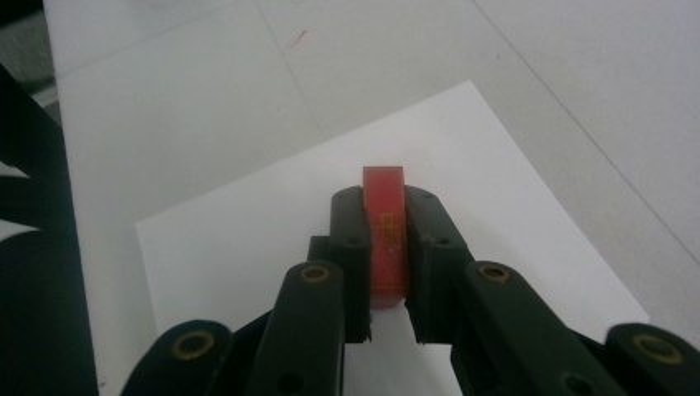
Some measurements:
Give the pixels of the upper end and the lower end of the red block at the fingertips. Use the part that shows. (383, 166) and (392, 307)
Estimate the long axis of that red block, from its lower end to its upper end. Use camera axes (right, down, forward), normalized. x=-0.01, y=-0.89, z=0.45
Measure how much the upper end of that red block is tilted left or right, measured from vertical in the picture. 4° left
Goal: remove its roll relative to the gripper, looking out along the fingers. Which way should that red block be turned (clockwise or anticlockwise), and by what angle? turn it 1° clockwise
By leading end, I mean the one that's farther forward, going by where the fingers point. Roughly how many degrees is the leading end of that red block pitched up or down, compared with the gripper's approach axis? 46° up
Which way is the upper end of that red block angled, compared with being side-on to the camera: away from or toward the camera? away from the camera
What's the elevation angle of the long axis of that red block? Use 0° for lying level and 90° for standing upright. 5°
